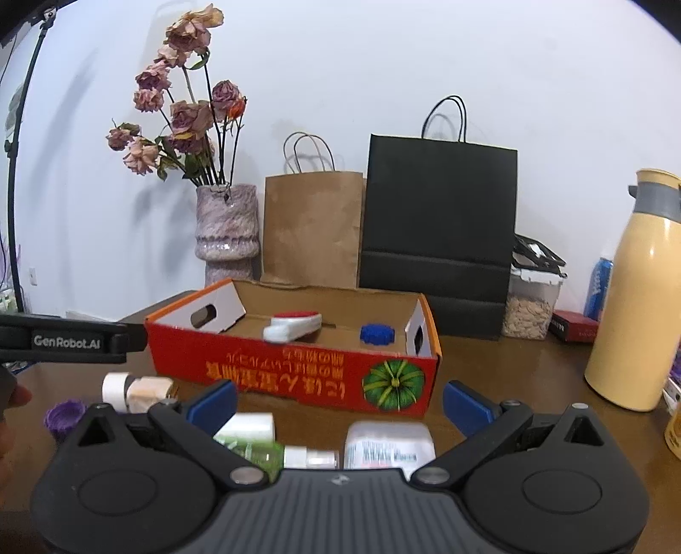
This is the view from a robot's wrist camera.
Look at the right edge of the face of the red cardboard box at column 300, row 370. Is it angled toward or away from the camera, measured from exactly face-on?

toward

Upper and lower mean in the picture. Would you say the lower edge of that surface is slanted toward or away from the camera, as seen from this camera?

away

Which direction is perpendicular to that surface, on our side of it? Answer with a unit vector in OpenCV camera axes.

x=-0.16, y=0.26, z=-0.95

